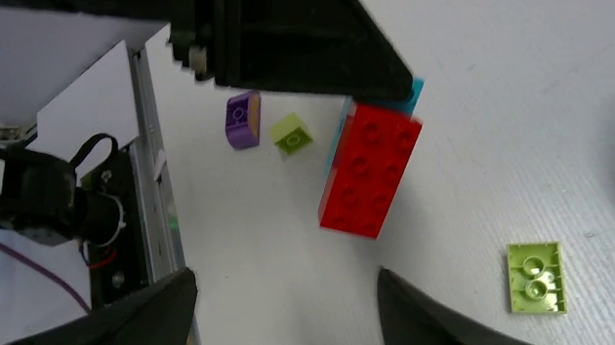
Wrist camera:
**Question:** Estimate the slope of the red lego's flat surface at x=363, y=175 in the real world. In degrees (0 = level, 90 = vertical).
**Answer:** 49 degrees

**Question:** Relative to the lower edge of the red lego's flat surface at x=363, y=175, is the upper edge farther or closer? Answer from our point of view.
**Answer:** Closer

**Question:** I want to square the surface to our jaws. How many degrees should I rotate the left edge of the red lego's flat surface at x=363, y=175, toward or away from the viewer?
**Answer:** Turn it away from the viewer by 2 degrees

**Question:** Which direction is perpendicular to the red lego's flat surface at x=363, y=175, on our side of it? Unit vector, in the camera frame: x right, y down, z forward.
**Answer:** x=0.04, y=0.31, z=-0.95

